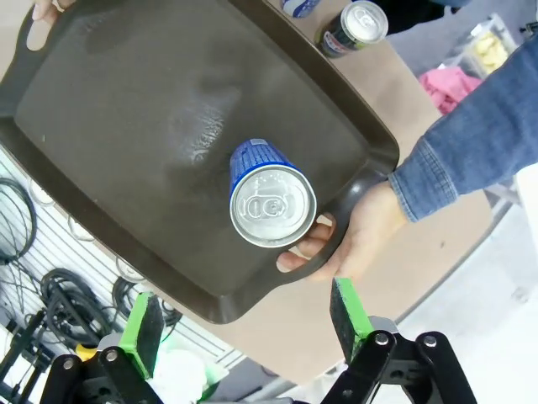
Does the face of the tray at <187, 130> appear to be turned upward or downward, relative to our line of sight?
down
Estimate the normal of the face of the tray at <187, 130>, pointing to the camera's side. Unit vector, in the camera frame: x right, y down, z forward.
(0.11, 0.37, -0.92)
